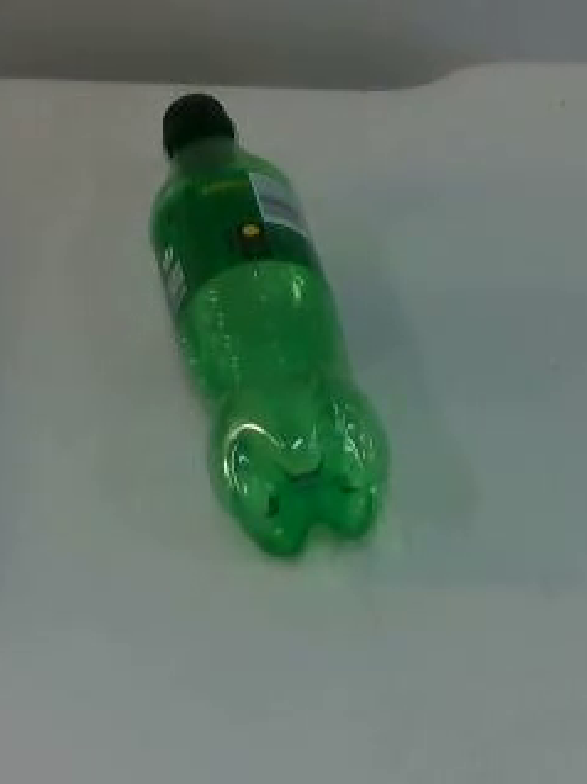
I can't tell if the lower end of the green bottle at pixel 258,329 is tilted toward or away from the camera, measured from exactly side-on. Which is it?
toward
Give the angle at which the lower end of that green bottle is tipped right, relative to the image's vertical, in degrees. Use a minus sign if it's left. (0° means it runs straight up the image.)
16
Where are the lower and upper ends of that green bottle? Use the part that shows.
322,547 and 190,95
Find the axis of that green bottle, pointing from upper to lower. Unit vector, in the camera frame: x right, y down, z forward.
x=0.21, y=0.70, z=-0.68
